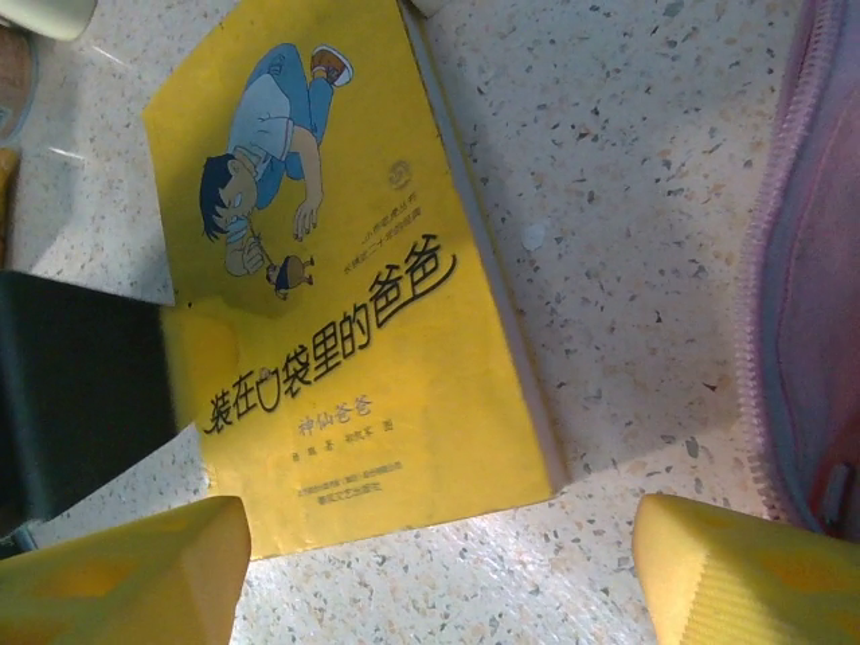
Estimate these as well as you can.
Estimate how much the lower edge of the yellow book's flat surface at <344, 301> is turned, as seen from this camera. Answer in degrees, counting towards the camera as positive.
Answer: 6
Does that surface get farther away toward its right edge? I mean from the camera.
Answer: no
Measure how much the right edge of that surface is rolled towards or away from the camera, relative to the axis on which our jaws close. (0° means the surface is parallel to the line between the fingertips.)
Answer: towards by 32°
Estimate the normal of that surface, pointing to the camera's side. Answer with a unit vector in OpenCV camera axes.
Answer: (-0.54, -0.05, -0.84)
